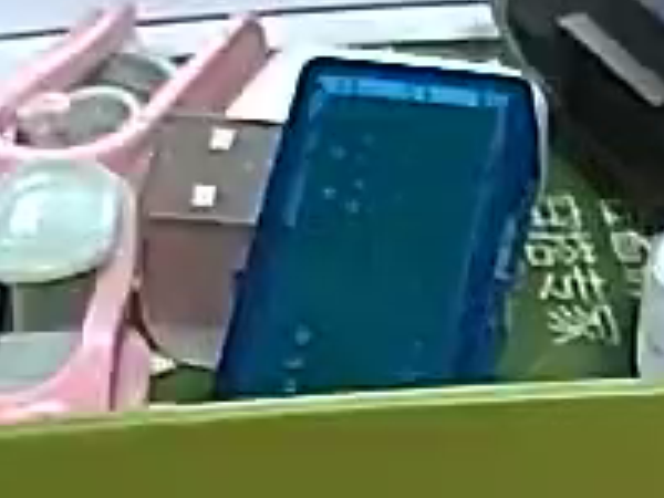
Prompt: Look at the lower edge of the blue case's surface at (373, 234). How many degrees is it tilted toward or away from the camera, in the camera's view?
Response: 32 deg toward the camera

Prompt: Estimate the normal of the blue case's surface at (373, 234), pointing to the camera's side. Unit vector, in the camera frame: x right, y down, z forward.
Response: [-0.06, -0.52, -0.85]

